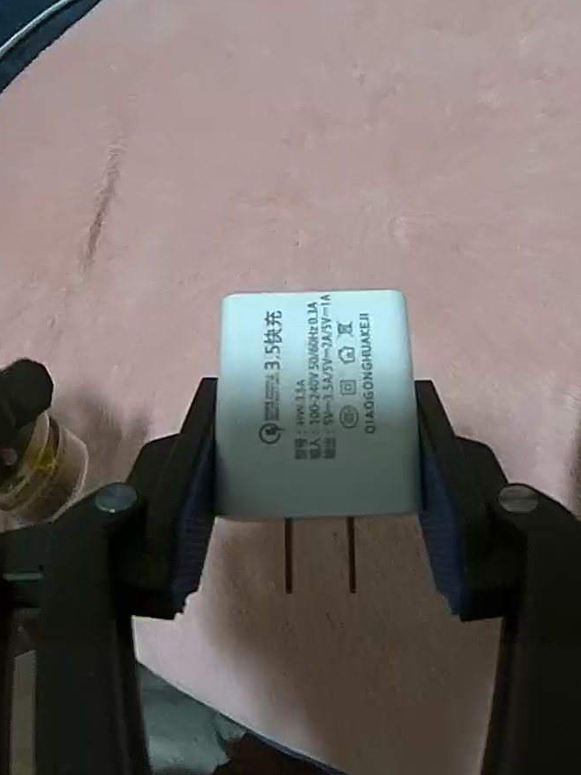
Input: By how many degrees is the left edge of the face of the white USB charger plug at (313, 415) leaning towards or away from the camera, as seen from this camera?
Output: Away by 2 degrees.
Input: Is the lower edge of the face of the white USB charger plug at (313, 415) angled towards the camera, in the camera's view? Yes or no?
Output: Yes.
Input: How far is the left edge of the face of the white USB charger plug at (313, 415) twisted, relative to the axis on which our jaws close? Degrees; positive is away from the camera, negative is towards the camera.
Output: 2
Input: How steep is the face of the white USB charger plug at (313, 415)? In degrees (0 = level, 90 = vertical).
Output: 14 degrees.
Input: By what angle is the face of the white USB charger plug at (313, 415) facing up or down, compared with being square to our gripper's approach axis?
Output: Up by 40 degrees.
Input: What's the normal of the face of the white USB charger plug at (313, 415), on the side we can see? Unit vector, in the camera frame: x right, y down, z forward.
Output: x=-0.07, y=-0.23, z=-0.97
